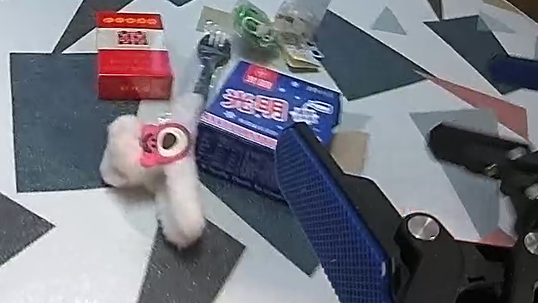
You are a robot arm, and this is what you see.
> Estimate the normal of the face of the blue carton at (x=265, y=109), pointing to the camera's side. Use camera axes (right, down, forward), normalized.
x=0.23, y=-0.69, z=-0.69
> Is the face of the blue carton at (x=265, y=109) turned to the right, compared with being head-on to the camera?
Yes
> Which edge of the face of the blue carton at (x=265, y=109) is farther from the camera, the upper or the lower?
Upper
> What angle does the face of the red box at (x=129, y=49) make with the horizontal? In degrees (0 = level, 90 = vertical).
0°
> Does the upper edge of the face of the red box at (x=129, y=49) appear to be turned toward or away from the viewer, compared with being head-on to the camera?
Away
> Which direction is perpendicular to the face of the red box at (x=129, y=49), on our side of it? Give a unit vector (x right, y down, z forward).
x=0.26, y=-0.66, z=-0.70
